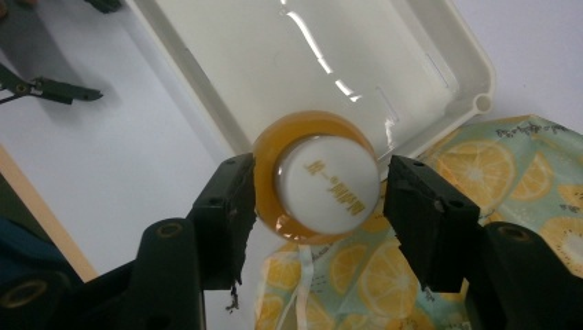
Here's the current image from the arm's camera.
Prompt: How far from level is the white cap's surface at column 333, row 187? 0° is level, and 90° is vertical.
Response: 4 deg

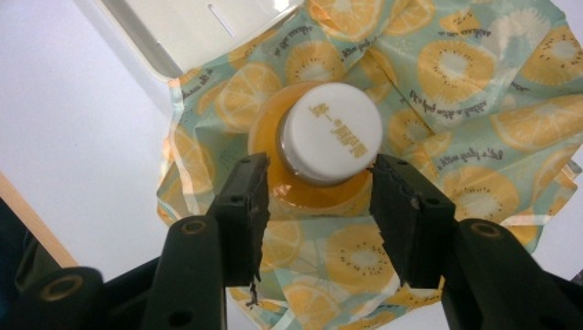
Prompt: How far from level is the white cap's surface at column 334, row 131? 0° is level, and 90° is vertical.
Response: 1 deg

